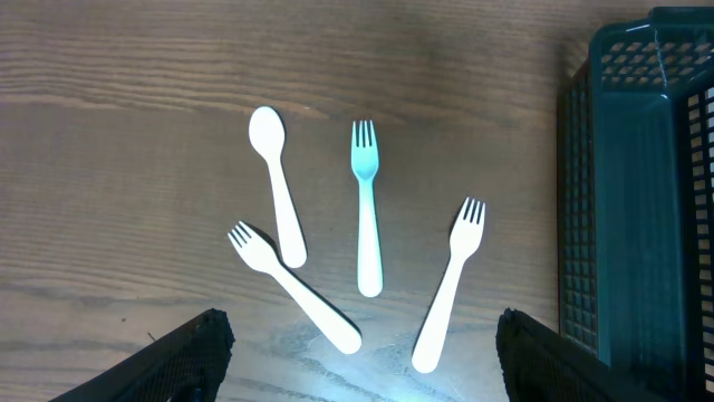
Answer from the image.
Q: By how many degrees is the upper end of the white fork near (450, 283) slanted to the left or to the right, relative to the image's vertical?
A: Right by 19 deg.
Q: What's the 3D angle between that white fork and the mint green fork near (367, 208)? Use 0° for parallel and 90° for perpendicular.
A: 23 deg.
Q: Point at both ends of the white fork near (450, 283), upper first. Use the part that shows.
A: (479, 200) and (419, 371)
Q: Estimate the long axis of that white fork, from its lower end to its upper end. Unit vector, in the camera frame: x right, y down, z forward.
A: x=0.35, y=-0.94, z=0.06
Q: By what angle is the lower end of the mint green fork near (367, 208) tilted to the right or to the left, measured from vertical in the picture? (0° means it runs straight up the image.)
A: Right by 3 deg.
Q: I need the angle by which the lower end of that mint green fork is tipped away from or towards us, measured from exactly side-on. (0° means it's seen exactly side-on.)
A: Towards by 5 deg.
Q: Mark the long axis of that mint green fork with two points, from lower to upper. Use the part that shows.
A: (371, 296) and (362, 121)
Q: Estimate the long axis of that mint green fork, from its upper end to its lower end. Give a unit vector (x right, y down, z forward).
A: x=0.04, y=0.99, z=-0.11
